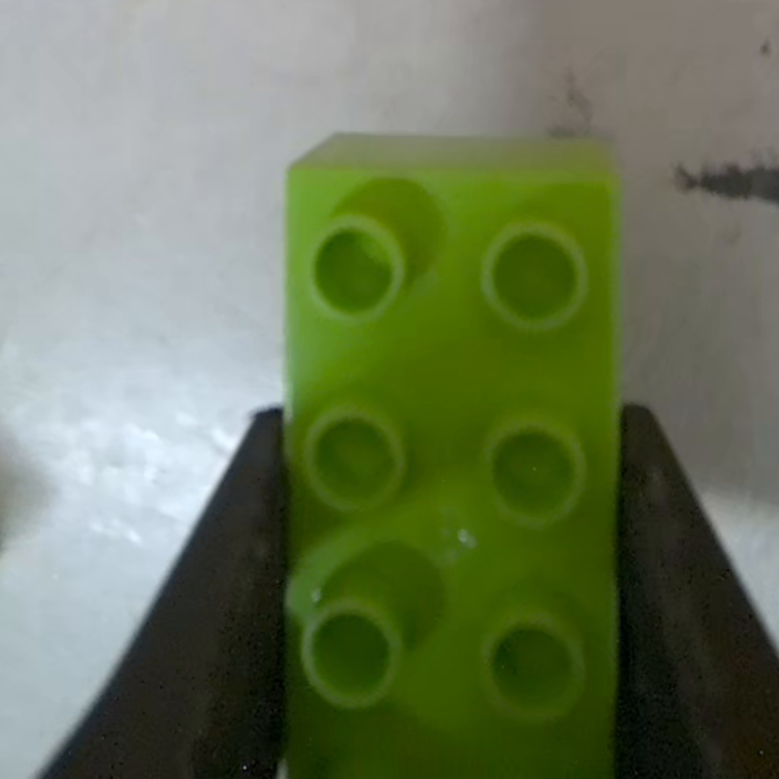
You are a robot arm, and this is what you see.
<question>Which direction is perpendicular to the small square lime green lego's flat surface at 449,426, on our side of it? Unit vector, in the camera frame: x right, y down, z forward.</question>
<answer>(-0.12, 0.34, -0.93)</answer>
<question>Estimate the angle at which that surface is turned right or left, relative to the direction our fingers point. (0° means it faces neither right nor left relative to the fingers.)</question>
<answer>4 deg left</answer>
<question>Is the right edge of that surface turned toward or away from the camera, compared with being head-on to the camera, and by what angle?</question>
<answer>3 deg toward</answer>
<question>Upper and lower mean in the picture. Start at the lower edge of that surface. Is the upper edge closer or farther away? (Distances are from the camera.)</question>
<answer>Closer</answer>
